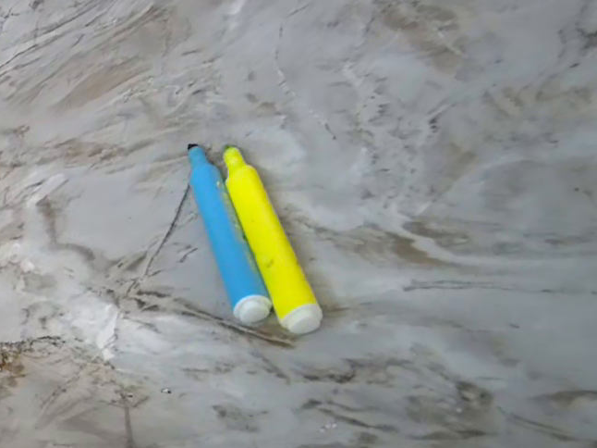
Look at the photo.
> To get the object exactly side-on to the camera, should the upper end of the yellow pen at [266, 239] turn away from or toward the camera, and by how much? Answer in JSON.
{"turn": "toward", "degrees": 41}
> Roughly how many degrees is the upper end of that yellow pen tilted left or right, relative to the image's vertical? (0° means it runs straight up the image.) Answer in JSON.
{"direction": "left", "degrees": 24}
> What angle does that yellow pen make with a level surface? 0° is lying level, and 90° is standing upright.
0 degrees
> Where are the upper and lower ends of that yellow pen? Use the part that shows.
[226, 148] and [308, 332]
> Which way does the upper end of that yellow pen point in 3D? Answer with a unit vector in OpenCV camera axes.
[-0.32, -0.69, 0.65]
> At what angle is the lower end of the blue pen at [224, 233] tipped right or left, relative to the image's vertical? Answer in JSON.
{"direction": "right", "degrees": 20}
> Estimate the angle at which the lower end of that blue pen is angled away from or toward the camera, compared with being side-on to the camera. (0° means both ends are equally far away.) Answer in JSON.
{"direction": "toward", "degrees": 42}
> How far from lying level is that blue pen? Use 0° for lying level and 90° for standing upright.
0 degrees
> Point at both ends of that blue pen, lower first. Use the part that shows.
[257, 323] and [193, 143]
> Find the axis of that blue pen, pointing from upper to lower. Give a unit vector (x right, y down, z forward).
[0.30, 0.70, -0.64]
